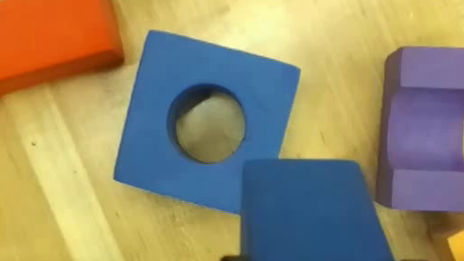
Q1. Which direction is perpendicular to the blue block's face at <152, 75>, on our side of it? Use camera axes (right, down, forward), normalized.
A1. x=-0.04, y=-0.03, z=-1.00

